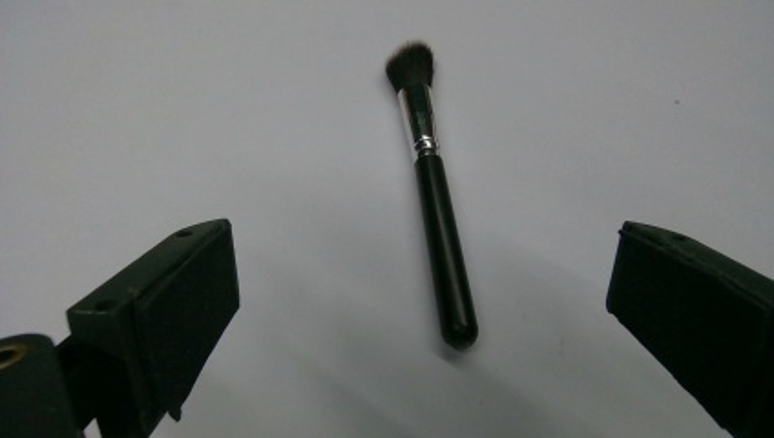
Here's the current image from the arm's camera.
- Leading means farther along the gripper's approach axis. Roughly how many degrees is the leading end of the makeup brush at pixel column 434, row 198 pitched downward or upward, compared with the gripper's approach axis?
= up by 39°
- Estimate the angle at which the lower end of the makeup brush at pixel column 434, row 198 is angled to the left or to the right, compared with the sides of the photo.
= right by 11°
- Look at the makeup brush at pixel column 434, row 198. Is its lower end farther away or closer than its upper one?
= closer
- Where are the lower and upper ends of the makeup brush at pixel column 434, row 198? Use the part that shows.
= column 462, row 349 and column 406, row 44
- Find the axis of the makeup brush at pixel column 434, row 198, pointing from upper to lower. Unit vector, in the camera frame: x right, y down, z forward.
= x=0.08, y=0.83, z=-0.55
